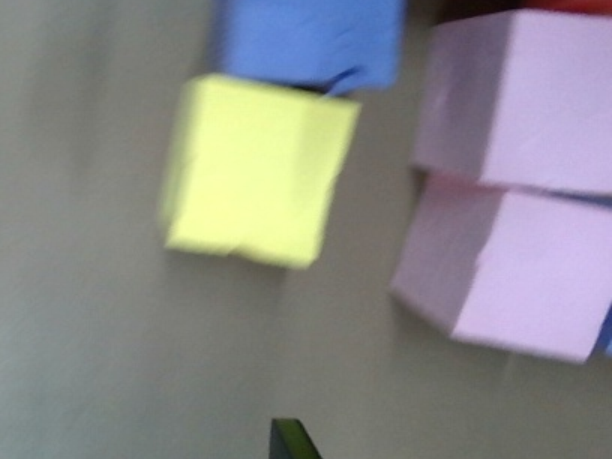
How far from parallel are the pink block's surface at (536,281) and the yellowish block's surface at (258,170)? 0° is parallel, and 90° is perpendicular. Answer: 2 degrees
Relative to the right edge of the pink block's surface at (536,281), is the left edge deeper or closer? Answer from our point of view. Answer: closer
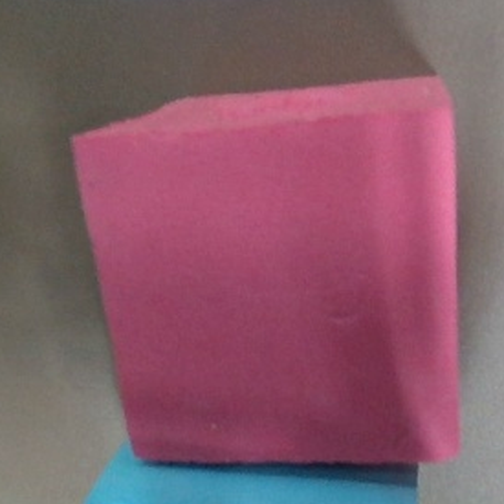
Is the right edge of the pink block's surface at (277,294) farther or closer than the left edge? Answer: closer
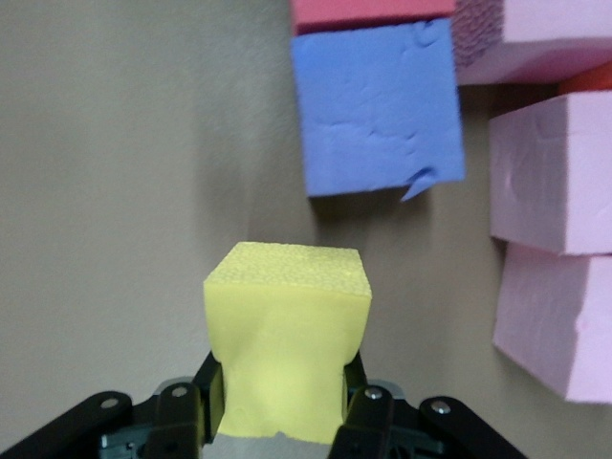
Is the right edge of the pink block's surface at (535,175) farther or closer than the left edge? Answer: closer
